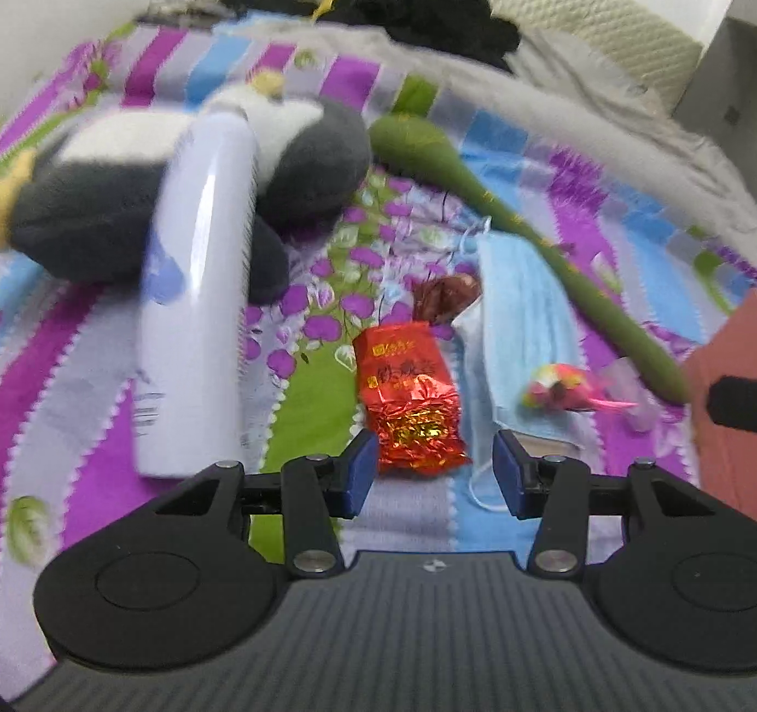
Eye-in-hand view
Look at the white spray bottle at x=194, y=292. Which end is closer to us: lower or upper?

the lower end

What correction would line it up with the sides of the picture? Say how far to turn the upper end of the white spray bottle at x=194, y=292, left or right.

turn it 4° left

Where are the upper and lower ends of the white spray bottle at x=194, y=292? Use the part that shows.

x=225, y=108 and x=197, y=479

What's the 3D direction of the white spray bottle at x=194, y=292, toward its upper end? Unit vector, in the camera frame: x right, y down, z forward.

[-0.10, -0.97, 0.23]

